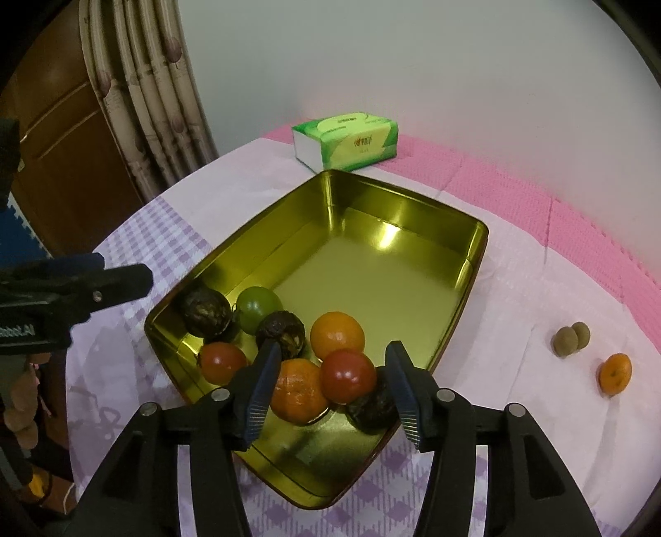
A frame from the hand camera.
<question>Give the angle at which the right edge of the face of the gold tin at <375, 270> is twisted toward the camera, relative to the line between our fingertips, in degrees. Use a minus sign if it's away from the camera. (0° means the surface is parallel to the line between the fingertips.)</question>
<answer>6</answer>
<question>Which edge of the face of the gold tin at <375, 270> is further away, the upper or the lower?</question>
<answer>Upper.</answer>
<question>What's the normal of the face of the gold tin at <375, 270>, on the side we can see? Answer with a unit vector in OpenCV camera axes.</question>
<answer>[-0.10, -0.64, -0.76]</answer>
